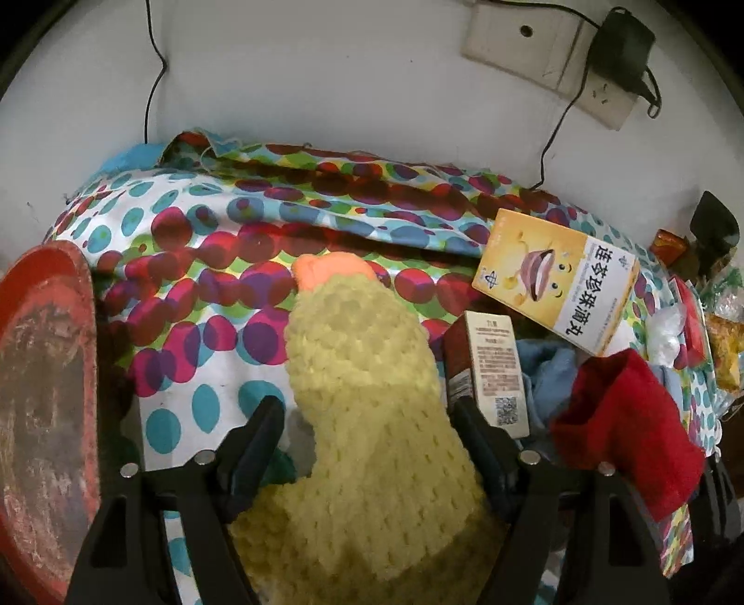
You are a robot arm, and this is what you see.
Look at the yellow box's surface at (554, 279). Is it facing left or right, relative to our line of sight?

Left

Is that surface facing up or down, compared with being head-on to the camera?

Up

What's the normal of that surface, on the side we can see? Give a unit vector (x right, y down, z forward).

(-0.79, -0.14, -0.60)

